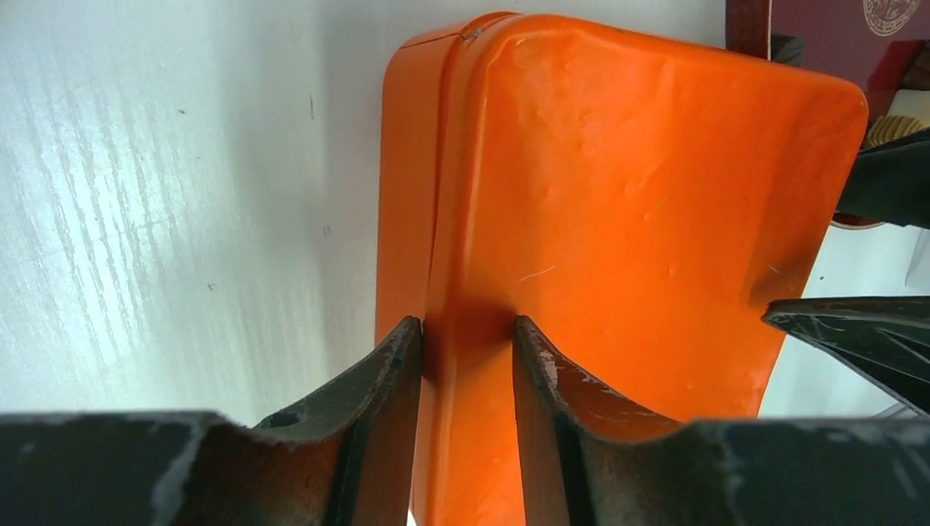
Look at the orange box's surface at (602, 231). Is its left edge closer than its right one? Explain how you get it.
Normal (right, down, forward): [0.46, 0.30, -0.84]
Result: yes

